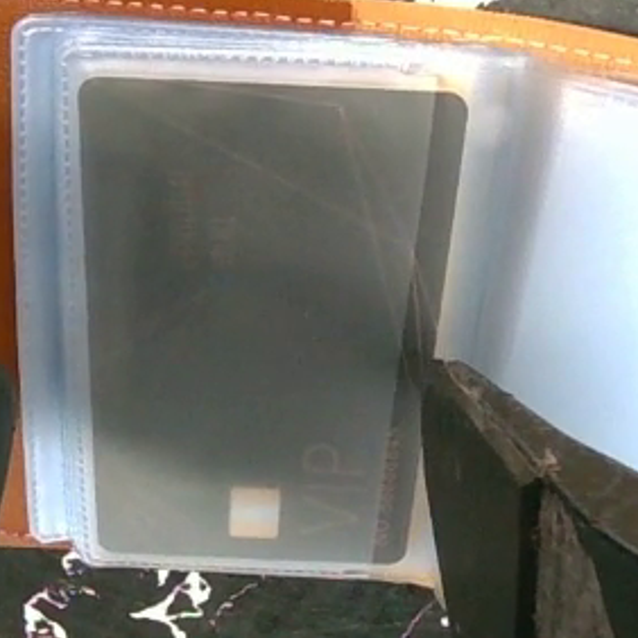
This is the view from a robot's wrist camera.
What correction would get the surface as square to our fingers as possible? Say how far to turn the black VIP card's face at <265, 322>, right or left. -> turn it 3° right
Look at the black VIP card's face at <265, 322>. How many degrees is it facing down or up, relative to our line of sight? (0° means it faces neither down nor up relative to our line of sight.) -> 29° down
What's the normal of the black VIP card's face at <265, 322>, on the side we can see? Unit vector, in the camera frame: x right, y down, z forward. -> (0.03, 0.48, -0.88)
